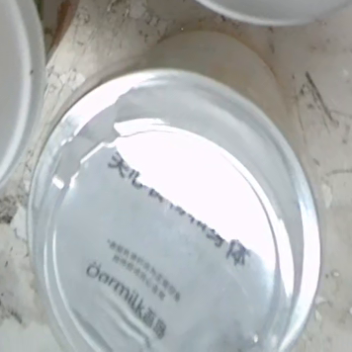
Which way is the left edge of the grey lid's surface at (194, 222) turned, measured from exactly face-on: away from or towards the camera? Away from the camera.
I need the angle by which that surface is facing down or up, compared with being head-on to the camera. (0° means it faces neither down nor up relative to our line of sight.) Down by 32 degrees.
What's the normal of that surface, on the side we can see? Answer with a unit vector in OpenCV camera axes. x=-0.19, y=0.48, z=-0.86
